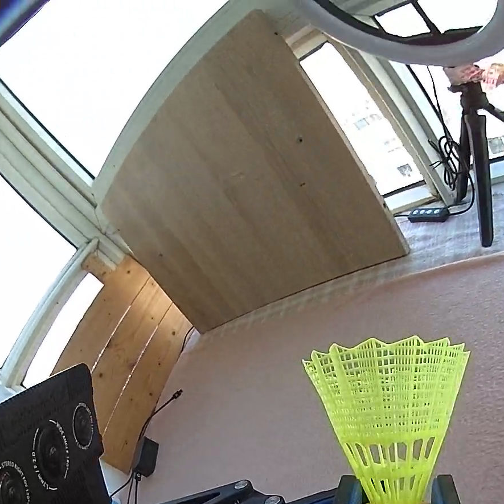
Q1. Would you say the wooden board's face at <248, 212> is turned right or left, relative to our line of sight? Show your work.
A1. Normal (right, down, forward): [-0.54, 0.50, -0.68]
Result: Left

